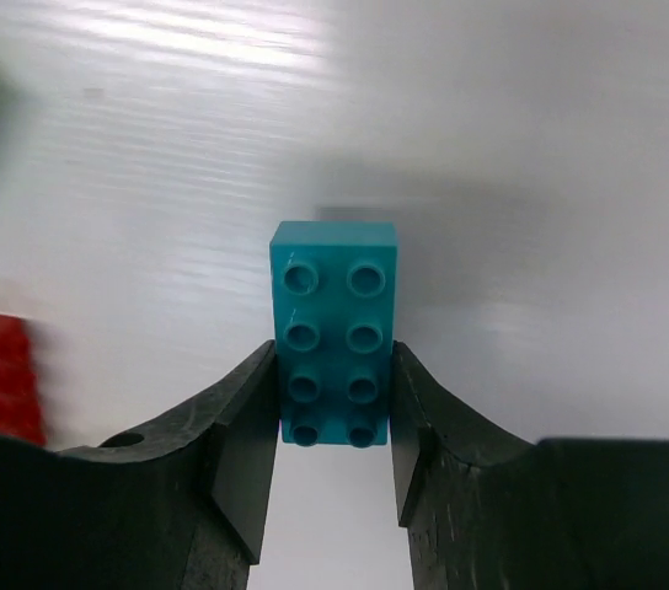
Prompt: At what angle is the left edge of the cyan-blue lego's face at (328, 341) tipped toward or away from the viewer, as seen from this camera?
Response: 3 deg away

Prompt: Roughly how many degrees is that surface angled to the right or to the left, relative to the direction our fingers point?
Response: 0 deg

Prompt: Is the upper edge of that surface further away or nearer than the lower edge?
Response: nearer

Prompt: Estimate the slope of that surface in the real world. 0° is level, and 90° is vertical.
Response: 2 deg

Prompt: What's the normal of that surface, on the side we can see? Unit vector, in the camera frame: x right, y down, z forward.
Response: x=-0.04, y=0.42, z=-0.91

